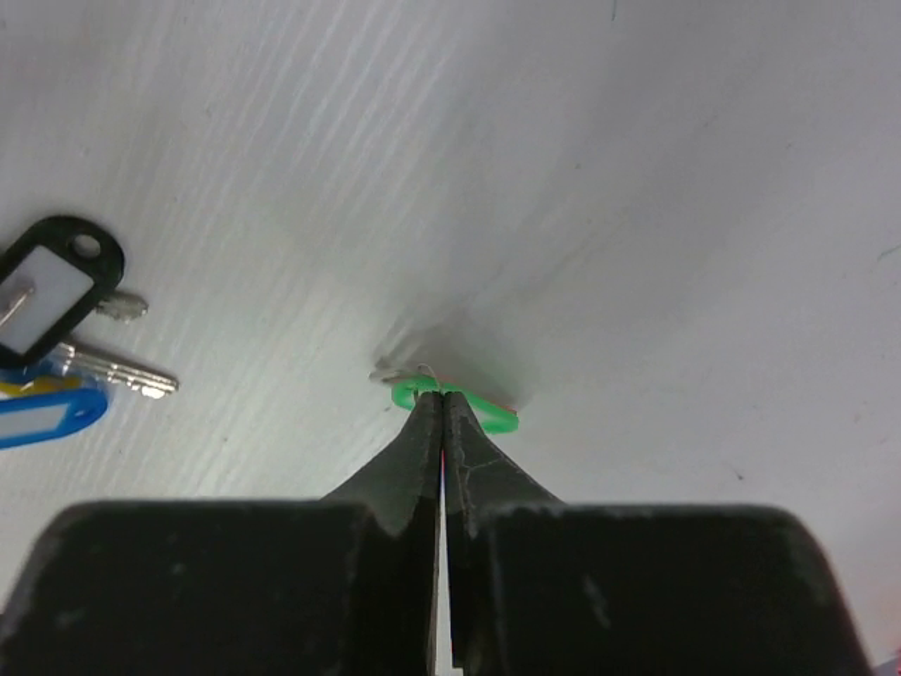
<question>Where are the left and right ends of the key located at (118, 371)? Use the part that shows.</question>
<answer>(53, 350) and (176, 391)</answer>
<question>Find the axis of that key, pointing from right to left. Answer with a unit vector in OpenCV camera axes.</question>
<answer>[-0.74, -0.39, -0.56]</answer>
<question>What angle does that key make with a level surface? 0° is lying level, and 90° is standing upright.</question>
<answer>6 deg</answer>
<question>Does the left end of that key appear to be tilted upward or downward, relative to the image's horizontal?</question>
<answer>Up</answer>
